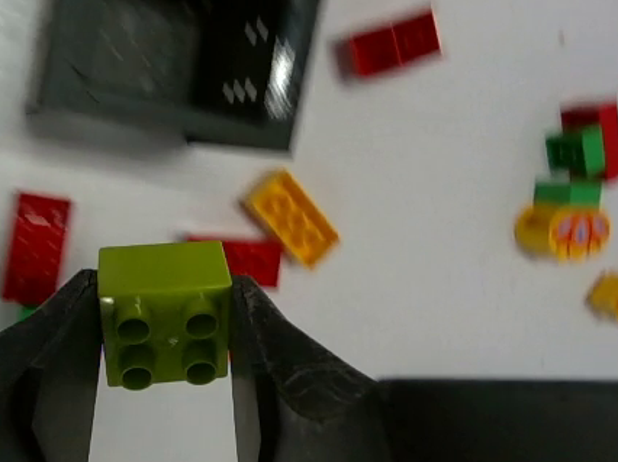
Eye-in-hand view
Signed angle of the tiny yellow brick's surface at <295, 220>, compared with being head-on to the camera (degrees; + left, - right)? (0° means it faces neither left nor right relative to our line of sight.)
-26

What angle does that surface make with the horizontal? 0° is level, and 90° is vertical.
3 degrees

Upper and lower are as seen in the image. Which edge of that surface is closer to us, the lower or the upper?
Upper

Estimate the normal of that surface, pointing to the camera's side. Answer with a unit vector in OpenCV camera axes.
x=0.45, y=0.15, z=-0.88

